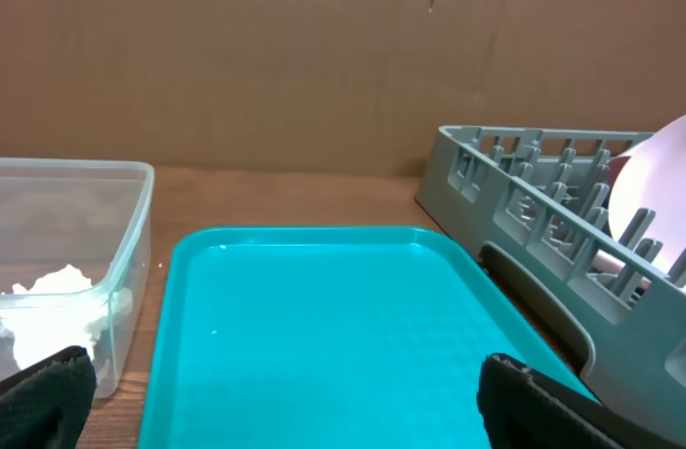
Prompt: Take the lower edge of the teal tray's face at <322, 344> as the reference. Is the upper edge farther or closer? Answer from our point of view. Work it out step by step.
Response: Normal (right, down, forward): [0.14, -0.86, -0.49]
Result: farther

